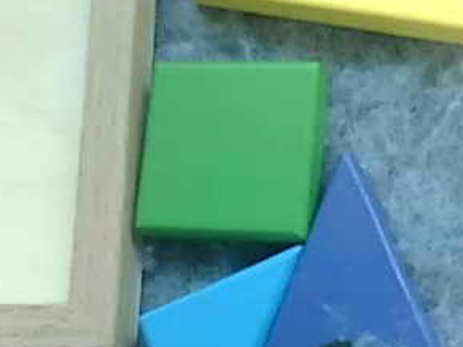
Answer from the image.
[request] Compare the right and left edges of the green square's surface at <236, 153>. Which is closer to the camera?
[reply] right
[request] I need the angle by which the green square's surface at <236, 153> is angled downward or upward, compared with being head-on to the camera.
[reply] up by 15 degrees
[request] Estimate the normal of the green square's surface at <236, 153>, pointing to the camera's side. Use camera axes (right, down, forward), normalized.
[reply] x=-0.39, y=-0.22, z=-0.90
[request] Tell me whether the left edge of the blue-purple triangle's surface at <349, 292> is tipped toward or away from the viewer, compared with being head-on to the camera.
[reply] away
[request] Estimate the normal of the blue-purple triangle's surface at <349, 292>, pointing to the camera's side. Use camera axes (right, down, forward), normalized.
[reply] x=-0.36, y=-0.21, z=-0.91
